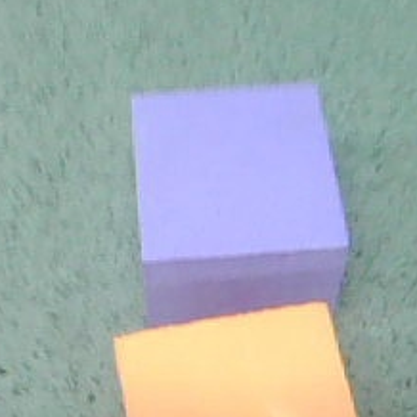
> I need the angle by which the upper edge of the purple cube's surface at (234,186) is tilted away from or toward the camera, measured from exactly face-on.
away from the camera by 32°
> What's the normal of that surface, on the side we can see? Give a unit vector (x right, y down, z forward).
x=-0.01, y=-0.51, z=-0.86
